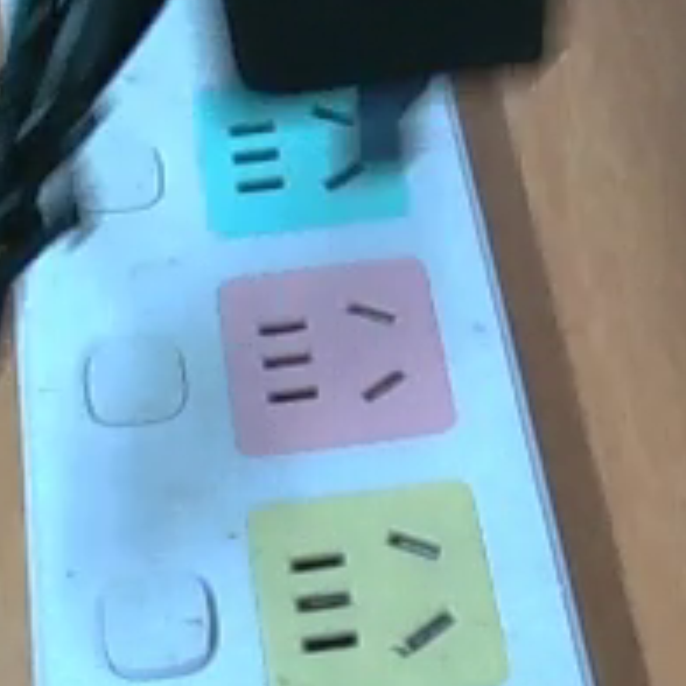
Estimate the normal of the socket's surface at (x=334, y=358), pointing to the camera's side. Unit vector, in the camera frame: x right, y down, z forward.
(-0.01, -0.57, -0.82)
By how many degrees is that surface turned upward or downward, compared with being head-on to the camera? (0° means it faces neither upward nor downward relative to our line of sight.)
34° up.
